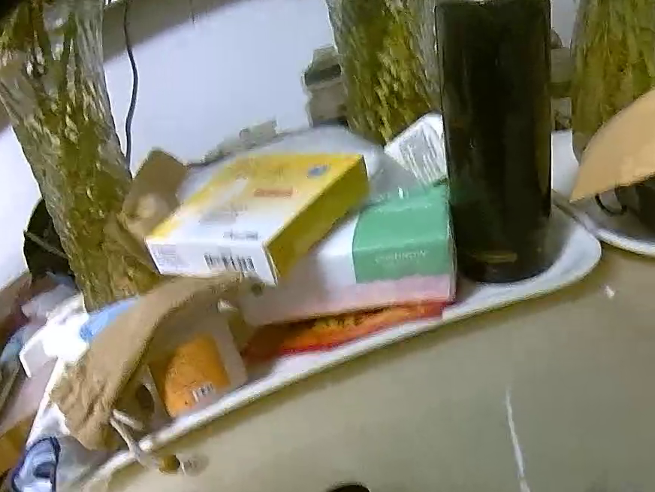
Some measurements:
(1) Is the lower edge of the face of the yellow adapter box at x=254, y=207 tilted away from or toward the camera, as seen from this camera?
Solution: toward the camera
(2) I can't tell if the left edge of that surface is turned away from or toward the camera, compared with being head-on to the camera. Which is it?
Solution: away from the camera
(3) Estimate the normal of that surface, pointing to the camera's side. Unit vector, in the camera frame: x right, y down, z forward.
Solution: [-0.26, -0.80, -0.54]
